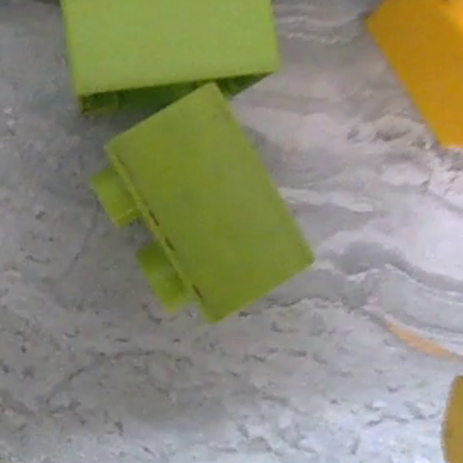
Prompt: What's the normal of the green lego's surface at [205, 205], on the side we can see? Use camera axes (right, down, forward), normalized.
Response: x=0.17, y=0.11, z=-0.98

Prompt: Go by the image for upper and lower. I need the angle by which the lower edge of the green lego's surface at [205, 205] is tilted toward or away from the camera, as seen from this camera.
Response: away from the camera by 4 degrees

